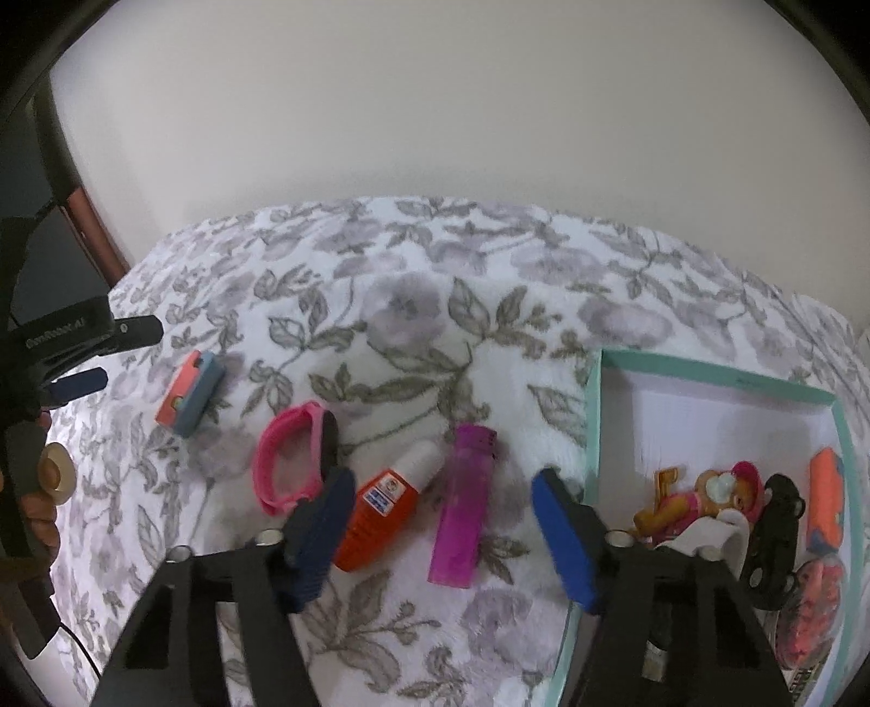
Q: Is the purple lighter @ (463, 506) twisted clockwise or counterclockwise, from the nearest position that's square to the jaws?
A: CW
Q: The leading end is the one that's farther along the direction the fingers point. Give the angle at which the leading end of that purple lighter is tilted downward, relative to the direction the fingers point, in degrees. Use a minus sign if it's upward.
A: -45
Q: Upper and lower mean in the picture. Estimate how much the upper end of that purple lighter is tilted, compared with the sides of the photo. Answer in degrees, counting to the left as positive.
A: -9
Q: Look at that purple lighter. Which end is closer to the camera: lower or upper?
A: lower
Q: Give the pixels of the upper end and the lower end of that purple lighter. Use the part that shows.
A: (474, 424) and (449, 586)
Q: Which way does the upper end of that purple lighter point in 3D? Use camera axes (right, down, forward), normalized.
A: [0.18, -0.81, 0.56]
